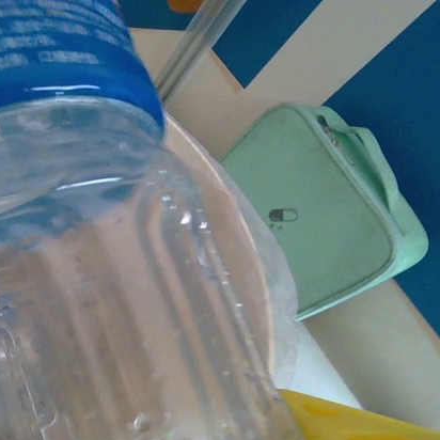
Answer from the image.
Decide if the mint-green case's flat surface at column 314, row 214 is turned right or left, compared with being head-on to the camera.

left

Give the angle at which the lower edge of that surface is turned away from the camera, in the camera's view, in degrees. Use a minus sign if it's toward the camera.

8

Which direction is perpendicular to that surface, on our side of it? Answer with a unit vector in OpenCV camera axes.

[-0.63, 0.13, -0.77]

